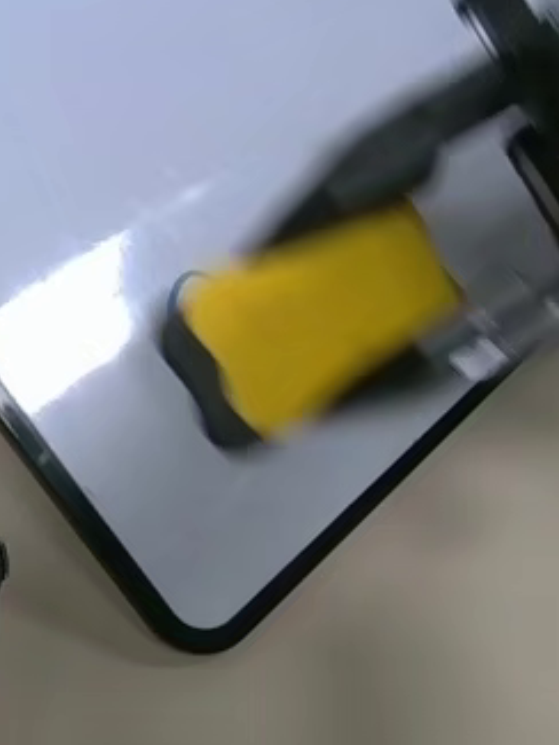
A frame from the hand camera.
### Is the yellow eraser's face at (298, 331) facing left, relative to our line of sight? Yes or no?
No

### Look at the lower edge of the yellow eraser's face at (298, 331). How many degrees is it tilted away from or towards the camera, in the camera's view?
4° towards

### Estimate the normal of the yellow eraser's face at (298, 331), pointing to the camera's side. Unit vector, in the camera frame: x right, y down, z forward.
[0.17, -0.03, -0.98]

